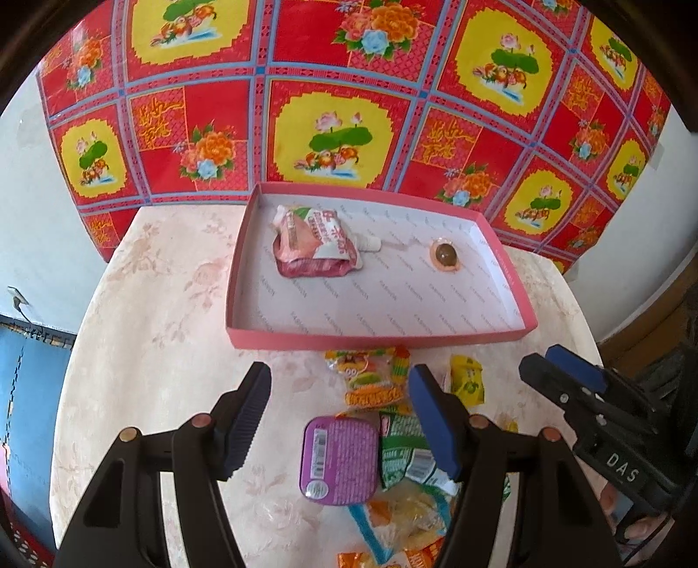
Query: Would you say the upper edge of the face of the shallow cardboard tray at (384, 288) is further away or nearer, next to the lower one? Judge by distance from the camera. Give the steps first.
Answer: Normal (right, down, forward): (0.21, -0.58, -0.78)
Result: Further away
